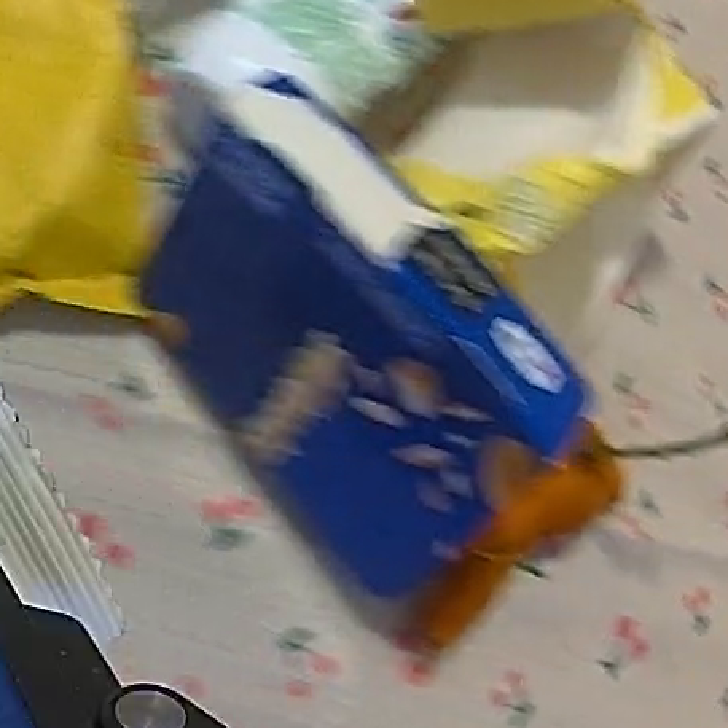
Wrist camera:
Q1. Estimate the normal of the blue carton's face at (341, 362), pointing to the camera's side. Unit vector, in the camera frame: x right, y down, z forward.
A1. (-0.50, 0.43, -0.75)

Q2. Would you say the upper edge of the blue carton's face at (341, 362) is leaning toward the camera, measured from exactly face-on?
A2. Yes.

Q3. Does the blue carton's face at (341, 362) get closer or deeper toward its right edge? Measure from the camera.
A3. Closer.

